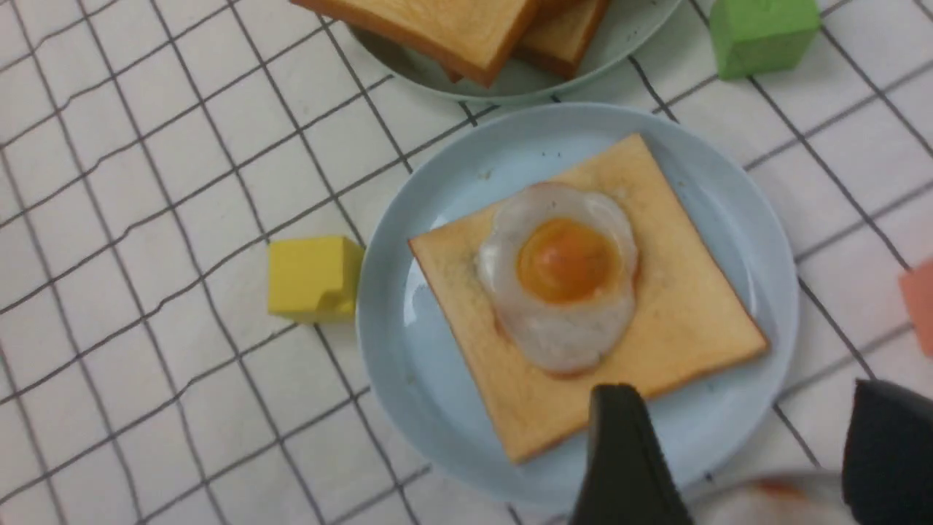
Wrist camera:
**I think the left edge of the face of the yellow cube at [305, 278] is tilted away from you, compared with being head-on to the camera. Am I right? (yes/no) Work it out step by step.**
Normal (right, down, forward): [-0.19, -0.22, -0.96]
Result: Yes

